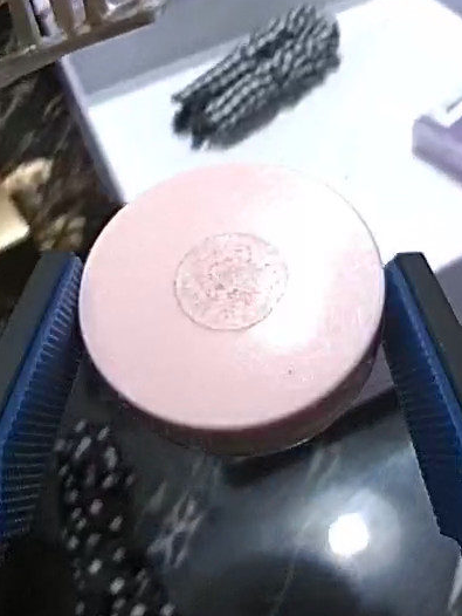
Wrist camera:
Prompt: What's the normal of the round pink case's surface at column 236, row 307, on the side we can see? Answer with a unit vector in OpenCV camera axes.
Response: [-0.10, -0.40, -0.91]

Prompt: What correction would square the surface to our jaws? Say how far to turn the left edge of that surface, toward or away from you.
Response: turn it toward me by 6 degrees

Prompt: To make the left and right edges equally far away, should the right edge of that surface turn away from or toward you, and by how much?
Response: turn it away from me by 6 degrees

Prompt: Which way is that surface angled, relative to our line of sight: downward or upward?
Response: upward

